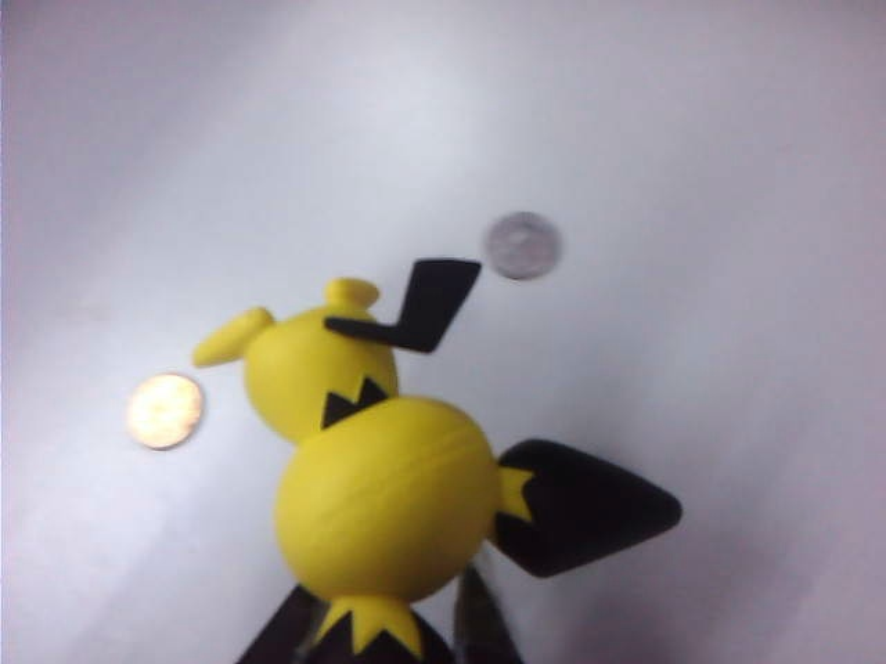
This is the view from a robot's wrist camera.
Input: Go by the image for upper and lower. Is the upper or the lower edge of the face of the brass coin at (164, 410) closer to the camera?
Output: The lower edge.
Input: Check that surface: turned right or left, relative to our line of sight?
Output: Left.
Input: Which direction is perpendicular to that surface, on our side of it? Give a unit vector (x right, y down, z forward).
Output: x=-0.24, y=-0.34, z=-0.91
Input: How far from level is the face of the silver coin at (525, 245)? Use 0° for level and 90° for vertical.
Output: 0 degrees.
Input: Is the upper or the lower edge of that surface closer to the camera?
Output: The lower edge.
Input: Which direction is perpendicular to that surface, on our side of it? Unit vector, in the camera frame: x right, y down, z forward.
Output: x=-0.21, y=-0.34, z=-0.92
